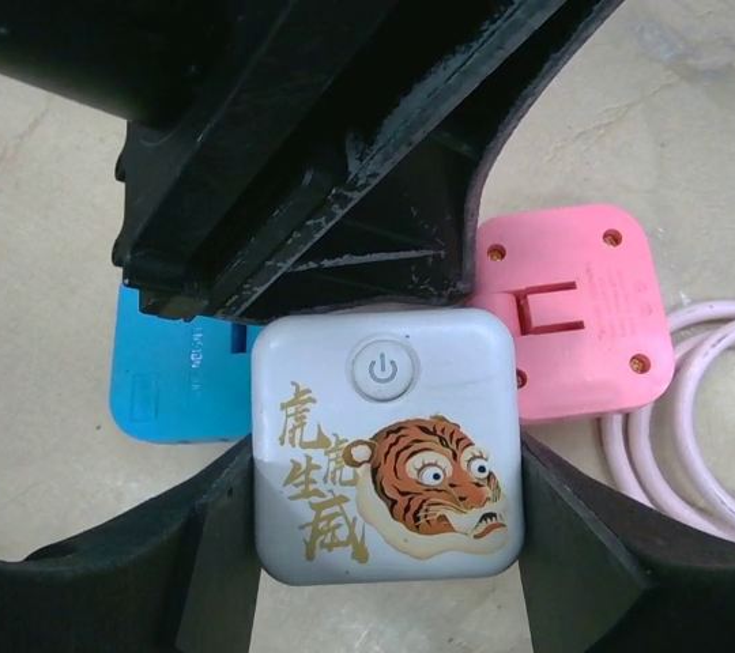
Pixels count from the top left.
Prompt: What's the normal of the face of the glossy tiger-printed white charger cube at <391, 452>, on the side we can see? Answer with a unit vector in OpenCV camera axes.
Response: x=0.00, y=-0.19, z=-0.98

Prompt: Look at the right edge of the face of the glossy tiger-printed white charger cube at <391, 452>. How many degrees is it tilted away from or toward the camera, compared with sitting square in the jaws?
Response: away by 3°

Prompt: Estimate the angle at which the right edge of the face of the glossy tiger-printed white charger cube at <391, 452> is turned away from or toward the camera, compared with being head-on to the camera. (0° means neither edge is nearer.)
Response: away by 2°

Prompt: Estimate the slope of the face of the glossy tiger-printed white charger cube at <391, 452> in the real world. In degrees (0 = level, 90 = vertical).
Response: 10°

